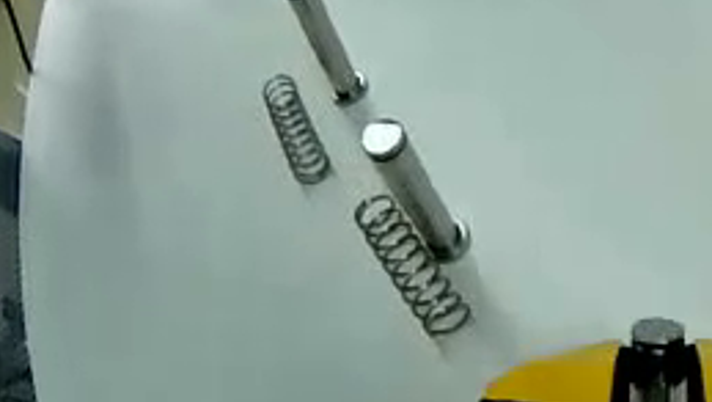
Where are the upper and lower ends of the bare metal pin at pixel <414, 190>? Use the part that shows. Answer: <372, 121> and <458, 257>
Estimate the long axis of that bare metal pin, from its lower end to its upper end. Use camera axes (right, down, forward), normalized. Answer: x=-0.40, y=-0.50, z=-0.77
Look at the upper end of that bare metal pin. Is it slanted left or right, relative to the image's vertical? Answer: Left
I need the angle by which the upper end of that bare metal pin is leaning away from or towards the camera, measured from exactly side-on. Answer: 54 deg towards
